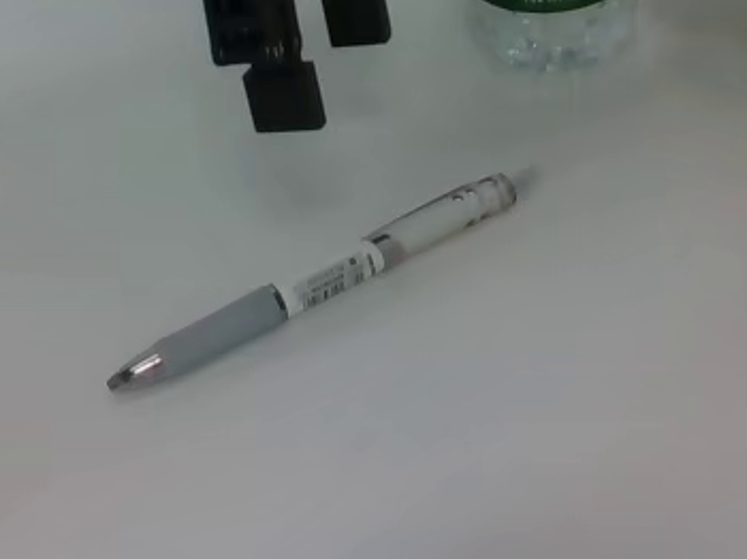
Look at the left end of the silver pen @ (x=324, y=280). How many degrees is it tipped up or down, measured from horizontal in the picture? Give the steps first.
Ends: left (x=111, y=393); right (x=532, y=171)
Result: Down by 28 degrees.
